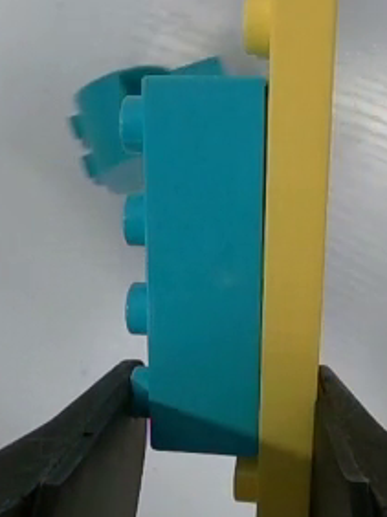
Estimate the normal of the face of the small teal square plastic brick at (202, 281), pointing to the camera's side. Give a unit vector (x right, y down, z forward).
(-0.18, 0.23, -0.96)
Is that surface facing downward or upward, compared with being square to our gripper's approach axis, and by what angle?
up by 35°
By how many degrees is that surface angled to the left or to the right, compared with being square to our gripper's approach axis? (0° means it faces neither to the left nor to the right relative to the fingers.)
left by 6°
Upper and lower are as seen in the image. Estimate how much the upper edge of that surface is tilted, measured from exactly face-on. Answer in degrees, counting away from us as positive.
-15
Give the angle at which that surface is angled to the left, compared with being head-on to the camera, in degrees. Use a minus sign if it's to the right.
10
